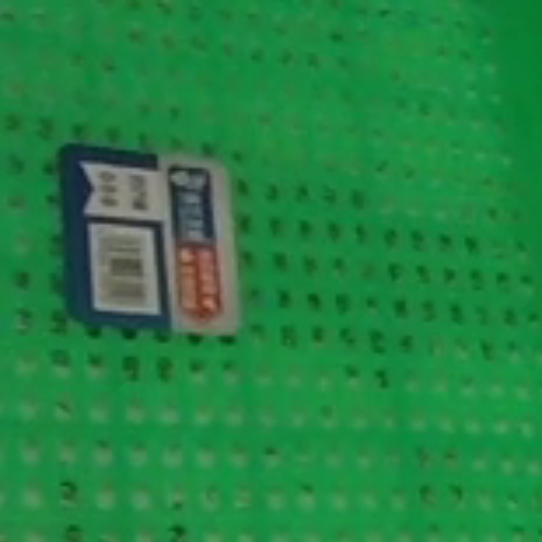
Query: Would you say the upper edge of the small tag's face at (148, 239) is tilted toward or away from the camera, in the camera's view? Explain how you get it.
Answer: Normal (right, down, forward): x=-0.03, y=-0.66, z=-0.75
Result: Away.
